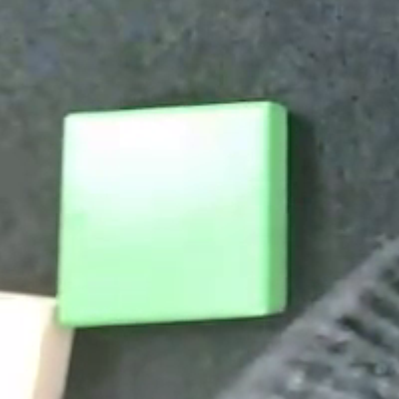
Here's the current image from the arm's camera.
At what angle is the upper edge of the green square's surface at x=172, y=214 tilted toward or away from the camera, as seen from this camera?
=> 2° away
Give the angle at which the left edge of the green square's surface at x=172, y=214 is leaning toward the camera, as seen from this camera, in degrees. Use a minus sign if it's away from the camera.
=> -27
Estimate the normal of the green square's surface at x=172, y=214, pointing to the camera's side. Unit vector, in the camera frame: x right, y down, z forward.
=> [-0.43, -0.04, -0.90]
